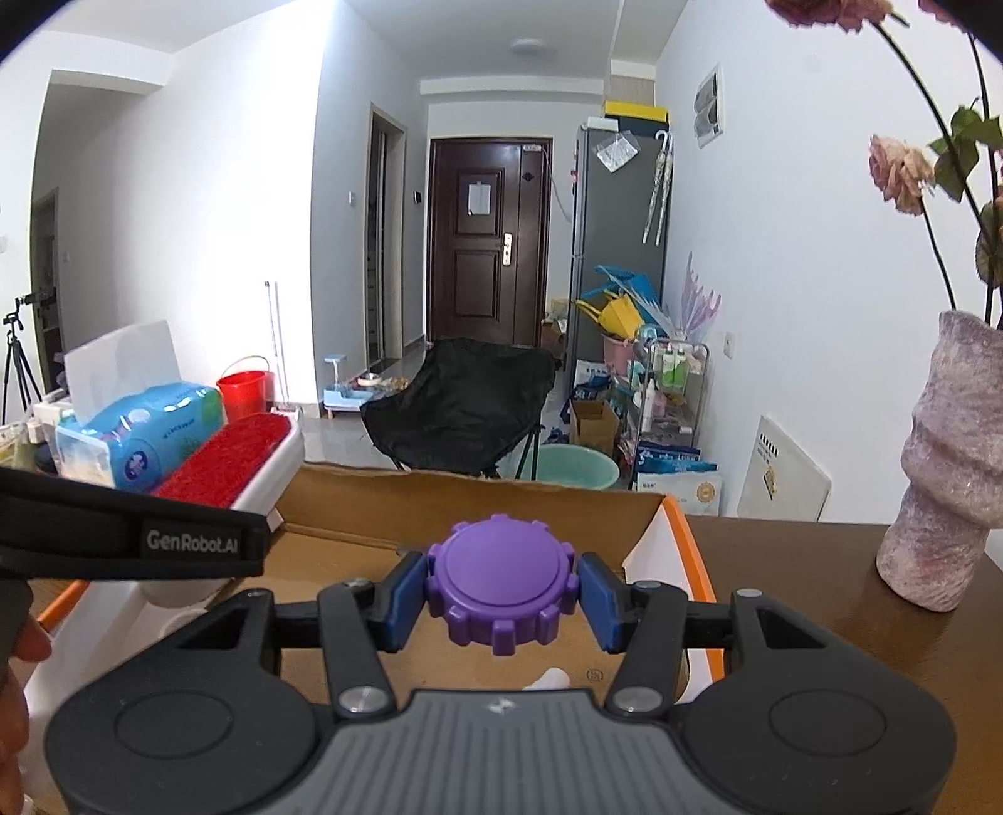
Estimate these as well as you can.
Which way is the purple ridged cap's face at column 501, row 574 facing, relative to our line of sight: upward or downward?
Up.
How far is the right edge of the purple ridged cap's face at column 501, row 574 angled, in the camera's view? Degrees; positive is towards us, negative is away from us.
-1
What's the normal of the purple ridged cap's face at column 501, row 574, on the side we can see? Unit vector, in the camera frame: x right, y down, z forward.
x=0.01, y=-0.86, z=-0.52
